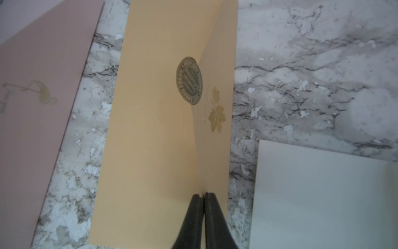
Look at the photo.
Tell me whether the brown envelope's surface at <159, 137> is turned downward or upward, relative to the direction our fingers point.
Upward
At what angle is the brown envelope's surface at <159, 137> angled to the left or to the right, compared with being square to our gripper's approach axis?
3 deg to the right
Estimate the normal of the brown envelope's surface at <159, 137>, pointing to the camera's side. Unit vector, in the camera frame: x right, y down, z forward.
[0.03, -0.13, -0.99]
